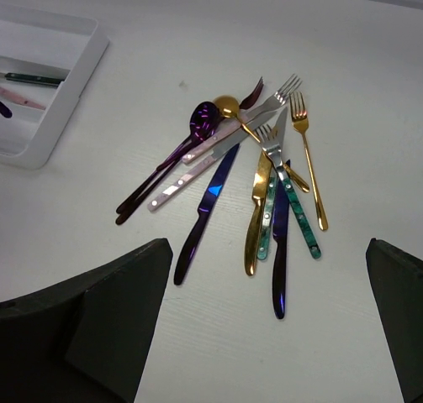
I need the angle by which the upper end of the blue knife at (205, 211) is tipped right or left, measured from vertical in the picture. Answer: 23 degrees right
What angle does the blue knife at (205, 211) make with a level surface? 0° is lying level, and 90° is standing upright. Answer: 0 degrees
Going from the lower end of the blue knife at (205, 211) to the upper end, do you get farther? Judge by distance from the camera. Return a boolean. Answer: True
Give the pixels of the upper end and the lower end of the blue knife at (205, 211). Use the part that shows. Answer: (235, 142) and (174, 284)
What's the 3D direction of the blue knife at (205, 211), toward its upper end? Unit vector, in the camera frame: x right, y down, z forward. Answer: x=0.38, y=-0.89, z=0.25
